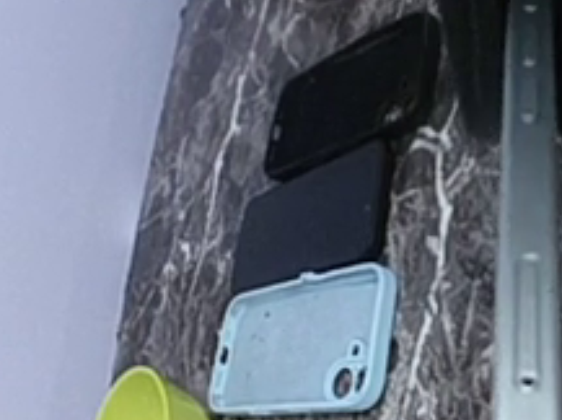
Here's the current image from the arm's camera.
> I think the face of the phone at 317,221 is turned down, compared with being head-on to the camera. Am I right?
No
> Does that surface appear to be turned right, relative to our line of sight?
No
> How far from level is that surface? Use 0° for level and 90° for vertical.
1 degree
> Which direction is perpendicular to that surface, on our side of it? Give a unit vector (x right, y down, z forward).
[-0.81, -0.35, -0.47]
